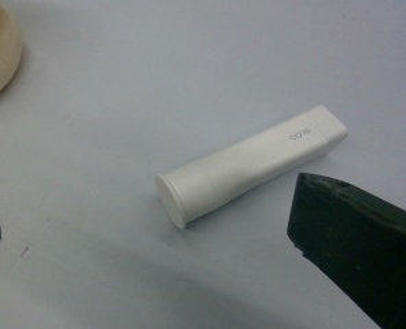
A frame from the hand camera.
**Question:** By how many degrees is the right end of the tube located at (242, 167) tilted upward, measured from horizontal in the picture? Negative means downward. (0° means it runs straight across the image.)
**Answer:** 26

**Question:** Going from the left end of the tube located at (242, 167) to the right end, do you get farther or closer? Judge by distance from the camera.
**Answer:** farther

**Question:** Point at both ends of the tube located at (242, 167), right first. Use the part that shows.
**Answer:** (341, 120) and (162, 205)

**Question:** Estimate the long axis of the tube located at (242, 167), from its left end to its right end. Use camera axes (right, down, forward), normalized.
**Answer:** [0.84, -0.41, 0.35]

